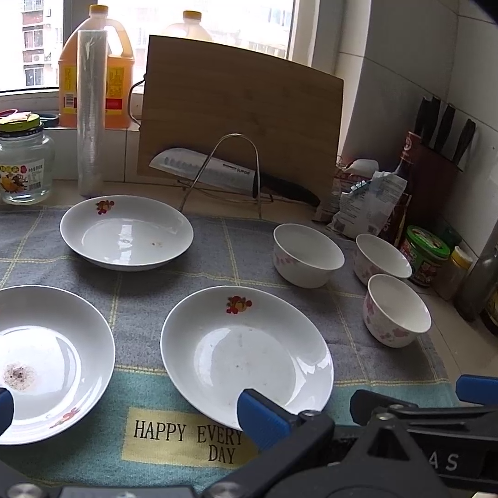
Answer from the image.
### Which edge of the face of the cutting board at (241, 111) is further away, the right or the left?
the right edge

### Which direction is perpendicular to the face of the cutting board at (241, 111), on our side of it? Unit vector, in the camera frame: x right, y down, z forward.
(0.26, 0.28, -0.92)

